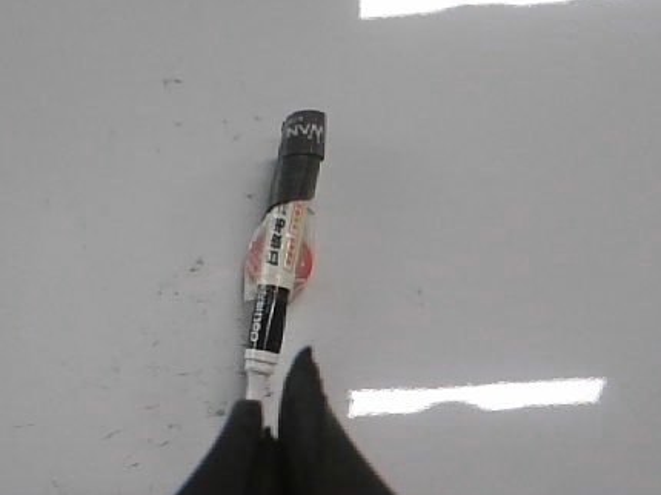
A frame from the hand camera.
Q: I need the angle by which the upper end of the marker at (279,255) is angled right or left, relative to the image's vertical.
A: Right by 10 degrees
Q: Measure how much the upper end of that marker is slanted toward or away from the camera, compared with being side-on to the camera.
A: Away by 5 degrees
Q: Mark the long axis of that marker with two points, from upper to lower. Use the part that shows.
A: (305,108) and (253,399)
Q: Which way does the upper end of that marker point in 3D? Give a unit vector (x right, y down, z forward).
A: x=0.17, y=-0.98, z=0.11
